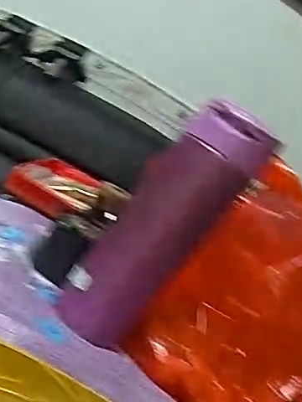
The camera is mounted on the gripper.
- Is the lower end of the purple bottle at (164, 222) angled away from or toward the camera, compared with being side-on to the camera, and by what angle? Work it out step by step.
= Ends: lower (81, 337); upper (247, 111)
Axis, upper to lower (right, down, forward): (-0.57, 0.82, 0.01)
Result: 2° away from the camera
